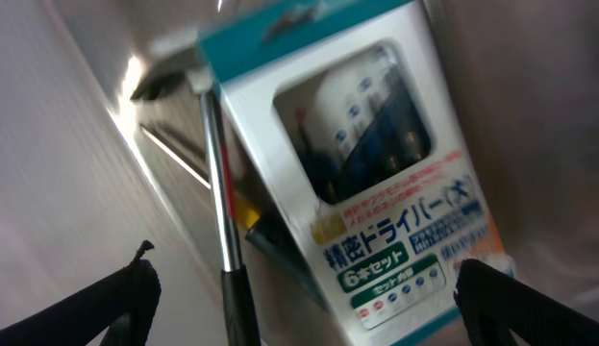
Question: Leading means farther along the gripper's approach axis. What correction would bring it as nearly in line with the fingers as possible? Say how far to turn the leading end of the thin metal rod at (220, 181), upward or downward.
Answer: Turn it 73 deg downward

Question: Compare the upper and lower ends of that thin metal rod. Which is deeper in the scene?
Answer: The lower end

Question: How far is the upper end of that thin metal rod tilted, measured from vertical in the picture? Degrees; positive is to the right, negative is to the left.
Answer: -7

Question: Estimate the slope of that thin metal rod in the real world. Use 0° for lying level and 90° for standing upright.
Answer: 6 deg

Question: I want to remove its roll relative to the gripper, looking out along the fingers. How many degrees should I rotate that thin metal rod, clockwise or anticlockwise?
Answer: Turn it 6 deg clockwise

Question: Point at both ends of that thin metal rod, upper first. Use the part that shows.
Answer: (209, 91) and (232, 271)

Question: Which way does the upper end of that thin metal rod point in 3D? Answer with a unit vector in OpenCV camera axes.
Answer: [-0.09, -0.99, -0.14]

